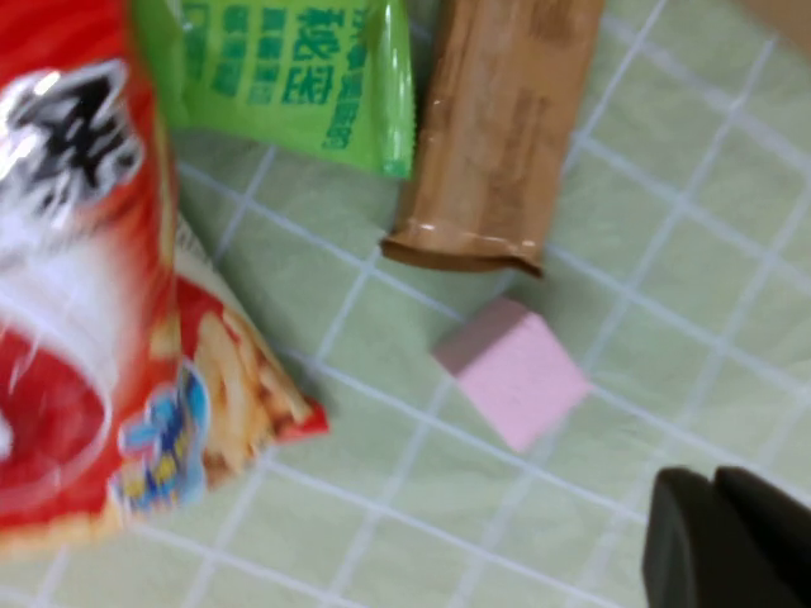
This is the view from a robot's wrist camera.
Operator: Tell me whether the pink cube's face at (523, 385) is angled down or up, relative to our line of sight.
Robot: Down
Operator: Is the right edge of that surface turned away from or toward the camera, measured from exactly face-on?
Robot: Away
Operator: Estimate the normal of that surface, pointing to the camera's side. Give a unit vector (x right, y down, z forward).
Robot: [0.22, 0.14, -0.97]
